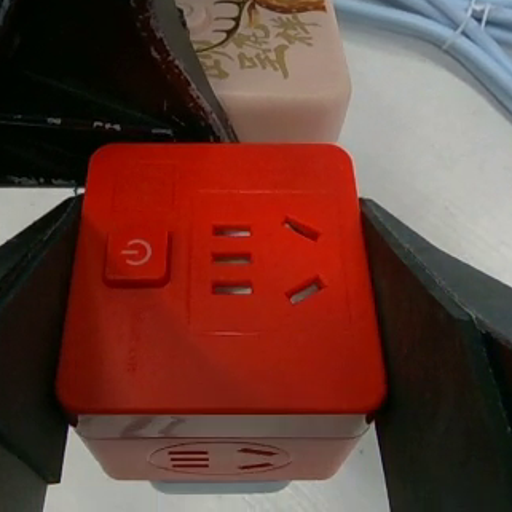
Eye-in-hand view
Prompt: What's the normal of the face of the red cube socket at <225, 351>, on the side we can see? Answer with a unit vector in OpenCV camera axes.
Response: (0.06, -0.46, -0.89)

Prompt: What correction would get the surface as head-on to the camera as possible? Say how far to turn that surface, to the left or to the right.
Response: turn it 1° to the left

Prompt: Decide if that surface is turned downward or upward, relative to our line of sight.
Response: upward

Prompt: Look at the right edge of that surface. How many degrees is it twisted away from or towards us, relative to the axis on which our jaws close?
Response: 1° away from us

